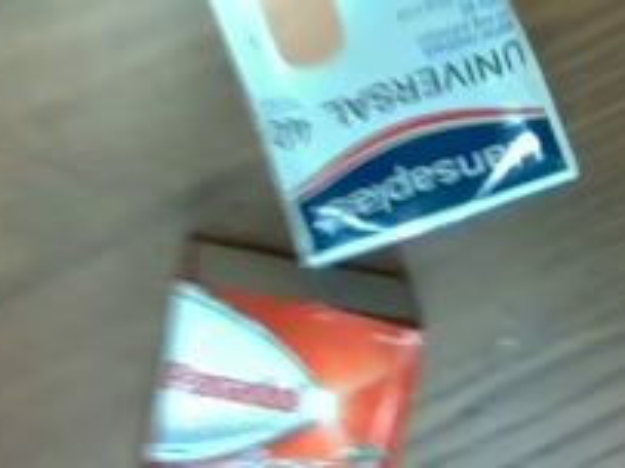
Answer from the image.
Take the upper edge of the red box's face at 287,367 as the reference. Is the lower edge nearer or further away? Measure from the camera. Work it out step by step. Normal (right, down, forward): (0.02, 0.32, -0.95)
Result: Further away.
